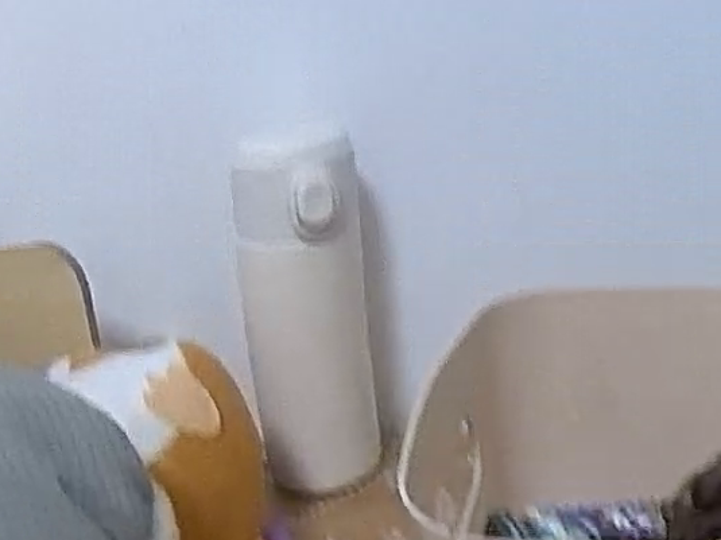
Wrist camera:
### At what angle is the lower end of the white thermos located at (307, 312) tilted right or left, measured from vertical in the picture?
right by 7°

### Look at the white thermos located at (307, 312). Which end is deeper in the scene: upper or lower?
the lower end

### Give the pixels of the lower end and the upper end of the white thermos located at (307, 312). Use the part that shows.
(335, 494) and (292, 129)

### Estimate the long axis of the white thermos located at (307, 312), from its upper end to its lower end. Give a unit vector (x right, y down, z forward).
(0.10, 0.94, 0.33)

